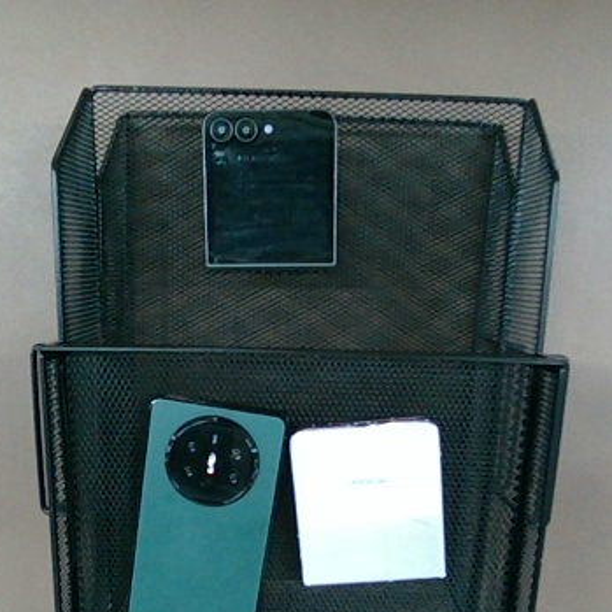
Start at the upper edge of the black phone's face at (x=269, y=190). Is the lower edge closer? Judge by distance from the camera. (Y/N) N
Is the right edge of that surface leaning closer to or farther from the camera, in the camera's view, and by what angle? 2 degrees farther from the camera.
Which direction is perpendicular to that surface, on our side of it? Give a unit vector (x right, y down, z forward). (0.09, 0.36, -0.93)
